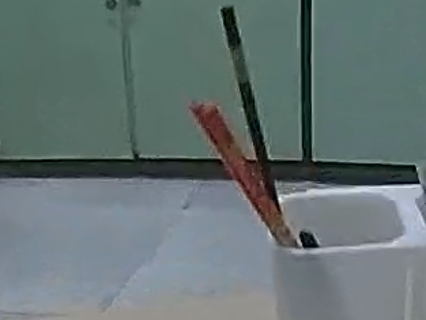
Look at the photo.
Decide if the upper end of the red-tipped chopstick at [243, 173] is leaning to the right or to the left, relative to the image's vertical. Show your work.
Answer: Ends: upper [196, 99]; lower [291, 247]
Result: left
